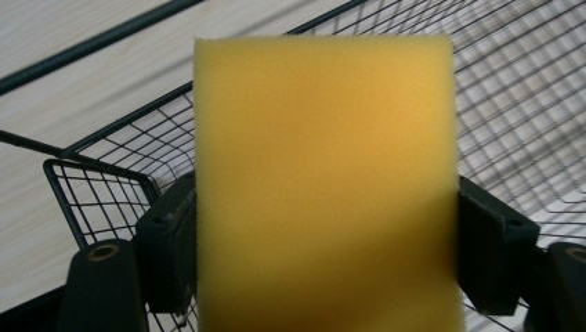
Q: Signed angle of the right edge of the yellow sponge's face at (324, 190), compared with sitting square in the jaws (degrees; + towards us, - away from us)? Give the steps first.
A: Normal (right, down, forward): (0.02, 0.02, -1.00)
Line between the fingertips: (1.00, 0.00, 0.00)
Result: -1
